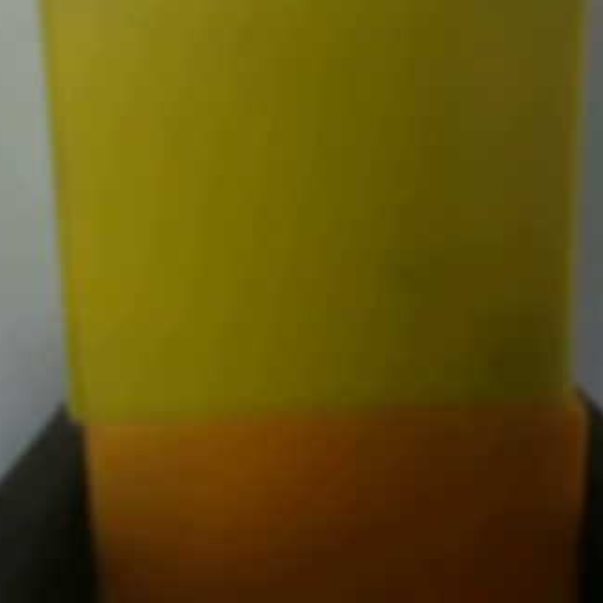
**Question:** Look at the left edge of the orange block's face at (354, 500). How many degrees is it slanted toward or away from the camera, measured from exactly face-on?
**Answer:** Toward the camera by 6°.

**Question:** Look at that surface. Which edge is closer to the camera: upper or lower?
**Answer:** The upper edge.

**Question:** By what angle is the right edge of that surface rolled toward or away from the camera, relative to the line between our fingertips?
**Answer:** Toward the camera by 1°.

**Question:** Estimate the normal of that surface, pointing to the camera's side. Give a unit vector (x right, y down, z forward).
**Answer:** [0.05, 0.29, -0.96]

